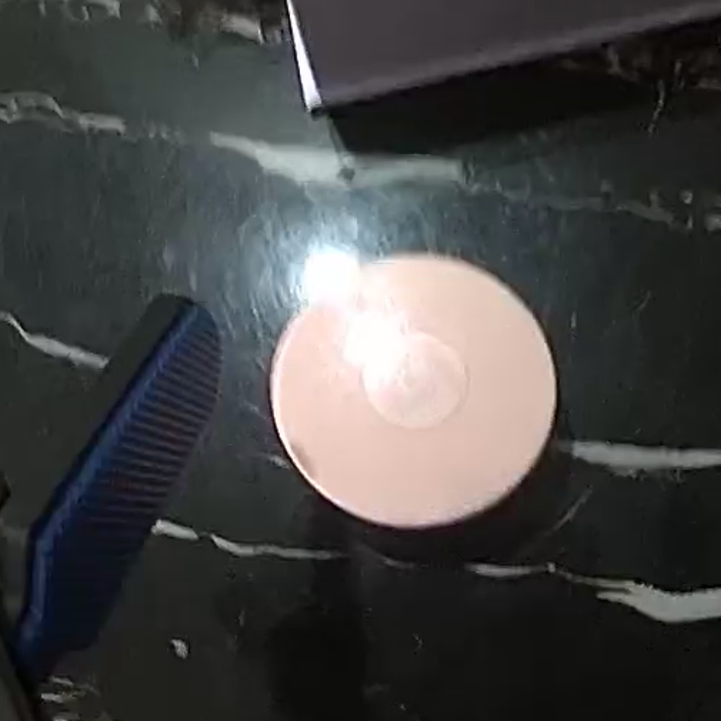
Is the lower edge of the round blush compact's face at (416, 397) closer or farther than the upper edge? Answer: closer
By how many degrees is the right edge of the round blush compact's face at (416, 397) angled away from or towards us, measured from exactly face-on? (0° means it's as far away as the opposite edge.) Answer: 4° towards us
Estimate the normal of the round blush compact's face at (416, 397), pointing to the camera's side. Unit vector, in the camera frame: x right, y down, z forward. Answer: [-0.12, -0.23, -0.96]
